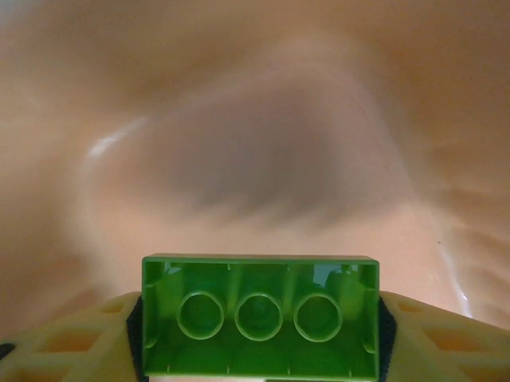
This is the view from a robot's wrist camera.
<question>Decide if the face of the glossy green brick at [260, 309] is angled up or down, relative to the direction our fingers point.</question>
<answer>up</answer>
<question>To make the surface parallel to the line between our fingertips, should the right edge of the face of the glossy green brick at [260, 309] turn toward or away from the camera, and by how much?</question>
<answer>turn it away from the camera by 2°</answer>
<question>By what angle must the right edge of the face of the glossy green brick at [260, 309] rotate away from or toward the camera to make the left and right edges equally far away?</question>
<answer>turn it away from the camera by 2°</answer>
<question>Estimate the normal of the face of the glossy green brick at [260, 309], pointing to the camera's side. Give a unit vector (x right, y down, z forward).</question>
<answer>x=-0.06, y=-0.06, z=-1.00</answer>
